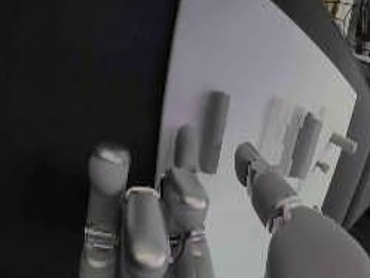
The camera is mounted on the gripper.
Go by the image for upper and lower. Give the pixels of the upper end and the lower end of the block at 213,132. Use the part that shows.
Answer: 220,91 and 206,173
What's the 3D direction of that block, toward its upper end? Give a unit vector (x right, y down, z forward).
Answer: x=0.17, y=-0.97, z=-0.15
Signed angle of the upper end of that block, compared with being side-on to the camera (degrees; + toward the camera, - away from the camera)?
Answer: 6
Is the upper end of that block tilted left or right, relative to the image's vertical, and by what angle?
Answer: 10 deg right.
